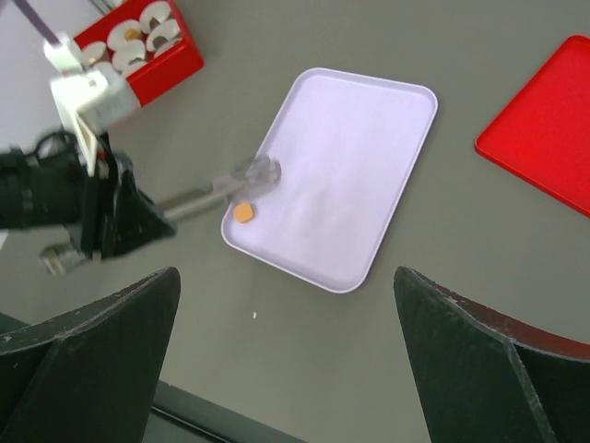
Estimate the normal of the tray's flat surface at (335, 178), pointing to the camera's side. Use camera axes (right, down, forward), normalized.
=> (-0.30, -0.33, -0.90)
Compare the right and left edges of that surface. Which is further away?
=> Left
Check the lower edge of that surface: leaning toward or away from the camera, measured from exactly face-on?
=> Toward
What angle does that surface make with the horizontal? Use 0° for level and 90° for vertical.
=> 0°
